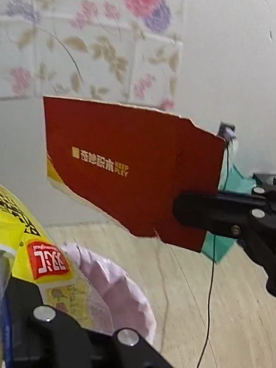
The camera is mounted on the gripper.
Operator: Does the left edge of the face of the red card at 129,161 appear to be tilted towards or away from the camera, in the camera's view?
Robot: away
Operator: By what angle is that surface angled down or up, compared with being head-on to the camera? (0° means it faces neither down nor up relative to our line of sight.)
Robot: 17° down
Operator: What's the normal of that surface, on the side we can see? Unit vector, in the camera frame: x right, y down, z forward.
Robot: (-0.56, 0.29, -0.78)
